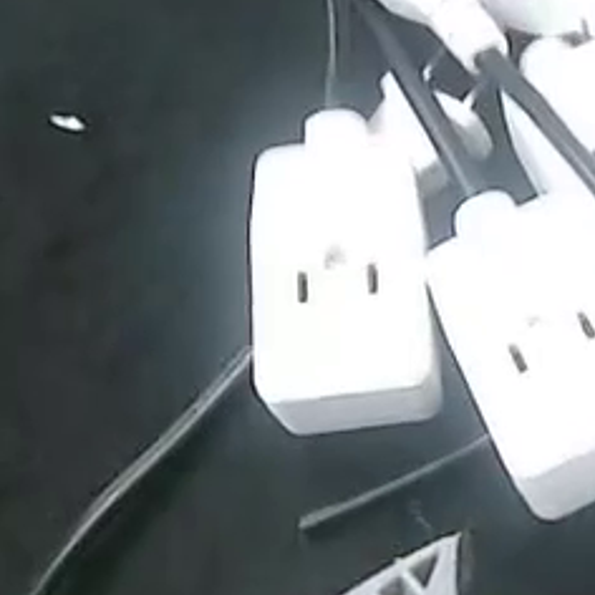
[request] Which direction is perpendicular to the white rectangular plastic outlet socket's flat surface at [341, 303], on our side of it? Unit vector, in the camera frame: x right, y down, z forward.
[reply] x=-0.26, y=-0.51, z=-0.82
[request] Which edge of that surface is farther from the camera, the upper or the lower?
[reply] Upper.
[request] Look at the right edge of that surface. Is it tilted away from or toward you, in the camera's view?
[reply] Toward.
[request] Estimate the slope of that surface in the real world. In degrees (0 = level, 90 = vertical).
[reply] 2 degrees.
